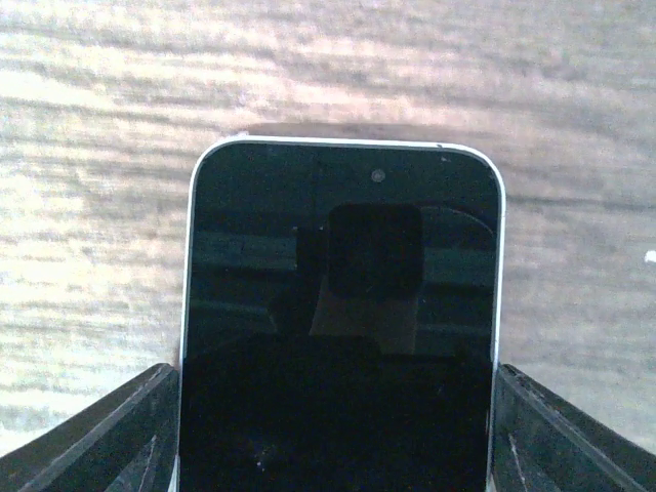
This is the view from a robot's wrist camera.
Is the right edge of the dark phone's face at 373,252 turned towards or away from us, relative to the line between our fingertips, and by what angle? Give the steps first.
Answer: Normal (right, down, forward): (-0.04, 0.00, -1.00)
Line between the fingertips: (1.00, 0.00, -0.01)
Result: 2° towards
